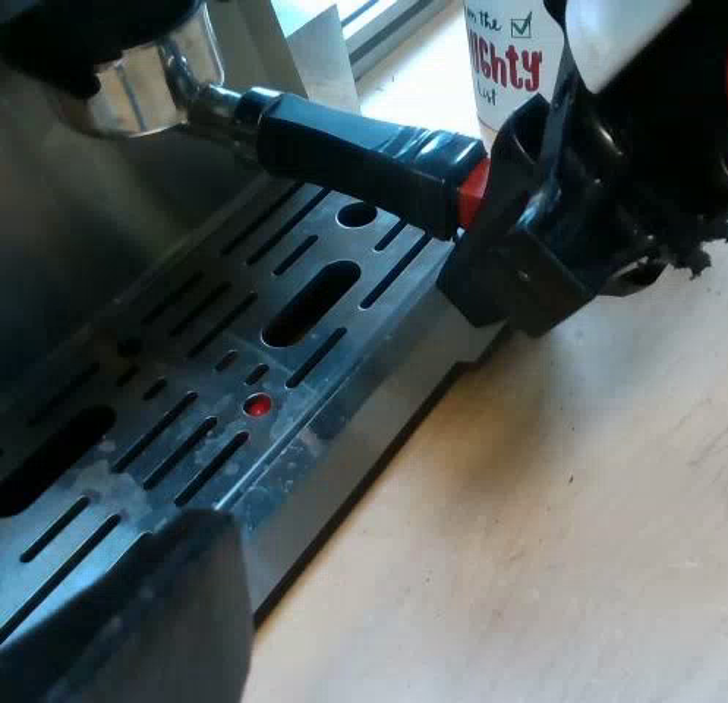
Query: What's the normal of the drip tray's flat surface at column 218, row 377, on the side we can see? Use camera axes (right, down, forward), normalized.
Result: (-0.17, -0.68, -0.72)
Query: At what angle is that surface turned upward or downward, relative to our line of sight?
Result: Up by 43 deg.
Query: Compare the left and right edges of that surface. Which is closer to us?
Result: Right.
